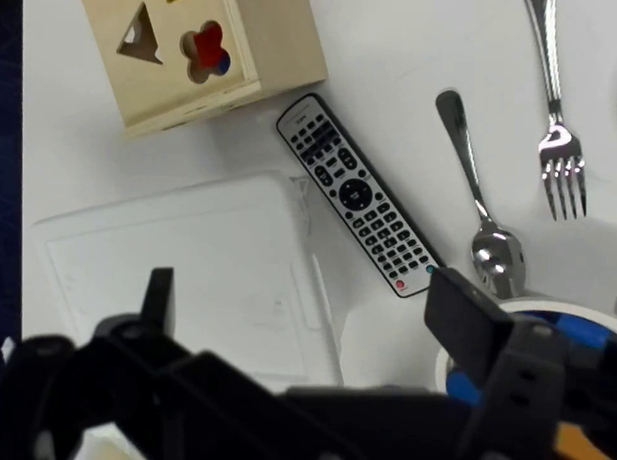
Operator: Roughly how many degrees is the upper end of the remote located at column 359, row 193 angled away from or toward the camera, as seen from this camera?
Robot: Toward the camera by 4 deg
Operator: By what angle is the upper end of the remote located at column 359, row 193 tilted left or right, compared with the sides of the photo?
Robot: Left by 34 deg
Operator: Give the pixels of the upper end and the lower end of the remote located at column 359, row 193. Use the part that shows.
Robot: column 296, row 101 and column 425, row 290
